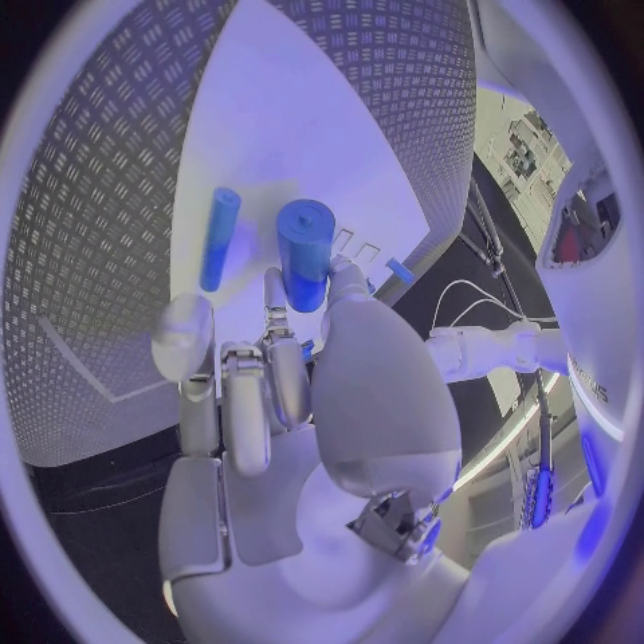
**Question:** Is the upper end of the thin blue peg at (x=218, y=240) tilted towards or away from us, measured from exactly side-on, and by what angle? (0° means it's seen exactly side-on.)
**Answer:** 37° towards us

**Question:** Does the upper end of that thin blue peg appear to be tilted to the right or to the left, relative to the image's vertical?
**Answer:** to the right

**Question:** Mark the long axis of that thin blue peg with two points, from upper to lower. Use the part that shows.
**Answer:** (x=231, y=190) and (x=208, y=292)

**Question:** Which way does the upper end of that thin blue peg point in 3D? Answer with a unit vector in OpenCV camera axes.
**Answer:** x=0.56, y=-0.57, z=-0.60

